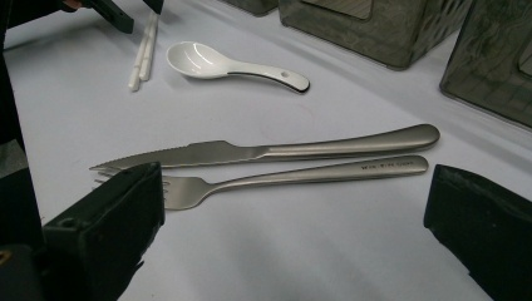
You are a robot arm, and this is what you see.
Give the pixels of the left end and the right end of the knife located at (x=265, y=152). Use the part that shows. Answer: (x=90, y=161) and (x=440, y=143)
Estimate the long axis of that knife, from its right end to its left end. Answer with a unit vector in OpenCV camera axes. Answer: x=-0.98, y=0.05, z=0.17
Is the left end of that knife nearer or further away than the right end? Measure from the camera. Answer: further away
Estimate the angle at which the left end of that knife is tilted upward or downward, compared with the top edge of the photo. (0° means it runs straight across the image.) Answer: downward by 3 degrees
